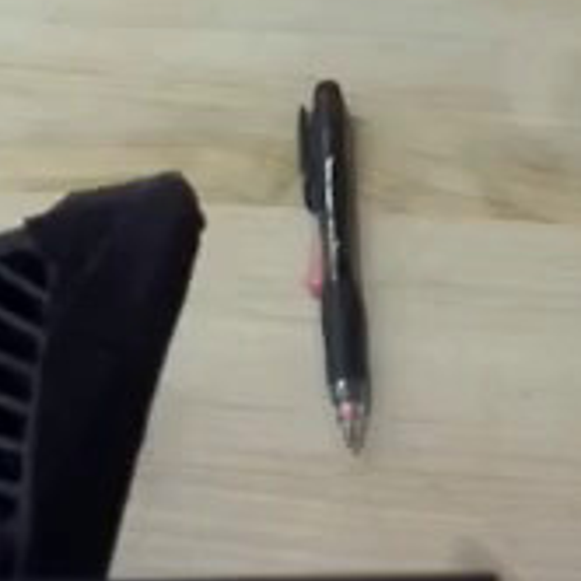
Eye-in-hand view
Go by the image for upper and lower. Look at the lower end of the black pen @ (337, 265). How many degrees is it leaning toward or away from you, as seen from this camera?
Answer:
Toward by 43°.
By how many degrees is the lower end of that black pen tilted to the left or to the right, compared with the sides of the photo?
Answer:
Right by 5°.
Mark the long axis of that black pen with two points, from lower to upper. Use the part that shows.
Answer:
(354, 453) and (320, 82)
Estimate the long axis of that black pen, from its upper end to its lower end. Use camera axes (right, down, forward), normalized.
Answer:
[0.05, 0.75, -0.66]
